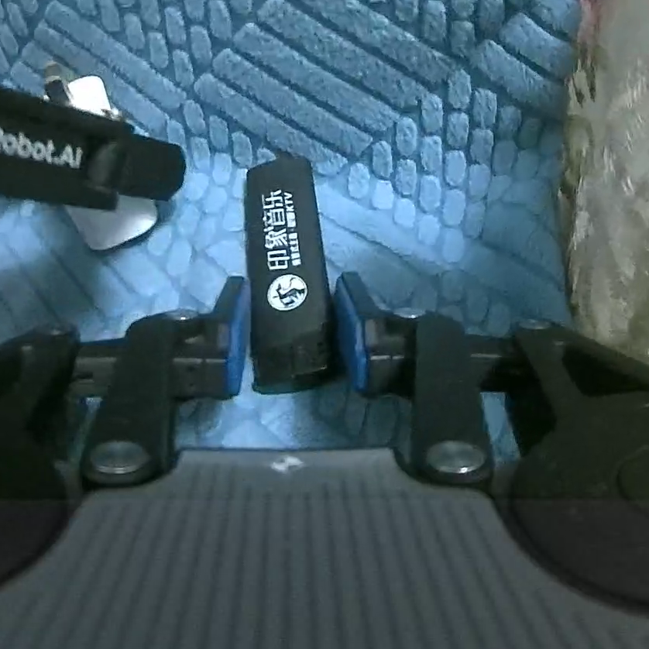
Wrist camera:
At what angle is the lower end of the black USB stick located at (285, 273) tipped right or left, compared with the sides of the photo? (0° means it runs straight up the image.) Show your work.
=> Ends: lower (298, 390); upper (273, 156)
Result: right by 6°
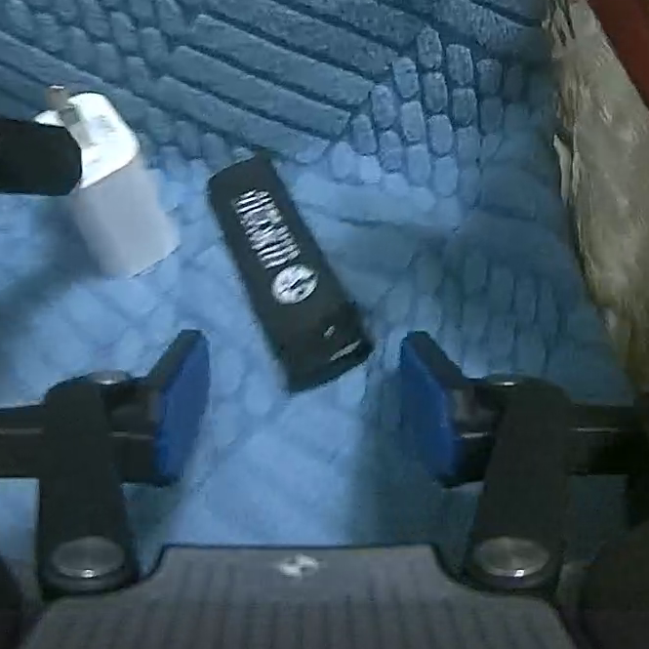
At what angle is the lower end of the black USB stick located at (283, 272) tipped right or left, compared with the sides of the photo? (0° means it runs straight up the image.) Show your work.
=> Ends: lower (335, 377); upper (231, 165)
Result: right by 26°
